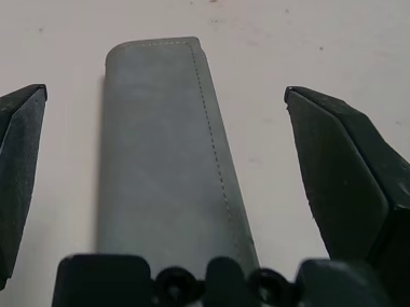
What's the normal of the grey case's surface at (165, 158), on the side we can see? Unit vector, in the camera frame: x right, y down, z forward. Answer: x=0.05, y=-0.61, z=-0.79
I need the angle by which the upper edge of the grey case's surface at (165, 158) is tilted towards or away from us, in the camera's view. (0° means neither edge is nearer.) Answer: away by 37 degrees
